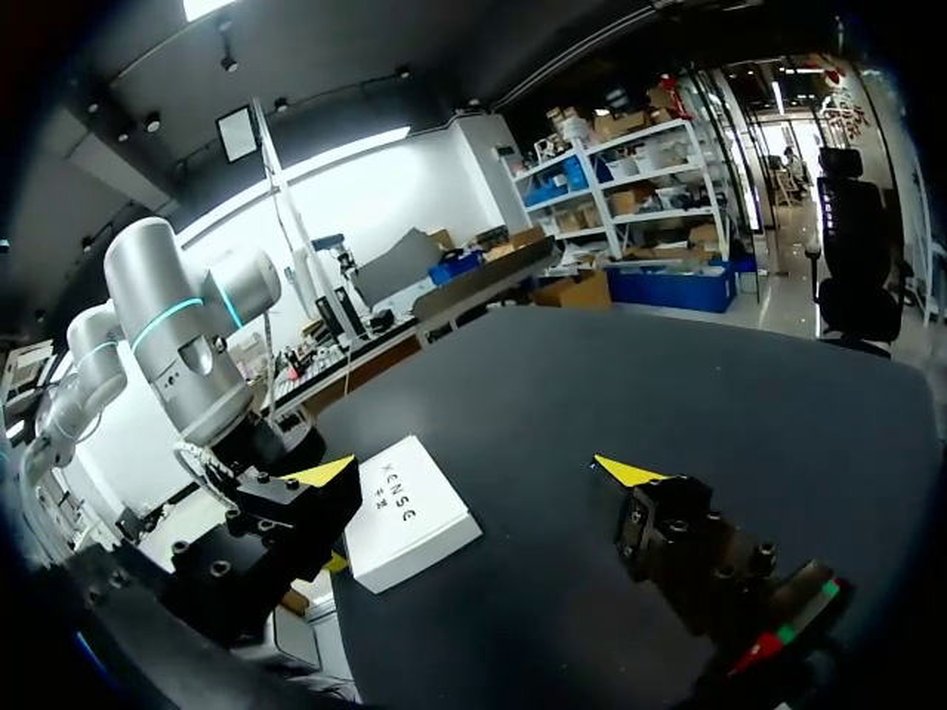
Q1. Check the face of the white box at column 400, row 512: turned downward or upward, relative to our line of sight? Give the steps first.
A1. Normal (right, down, forward): [-0.35, -0.86, -0.37]
Result: upward

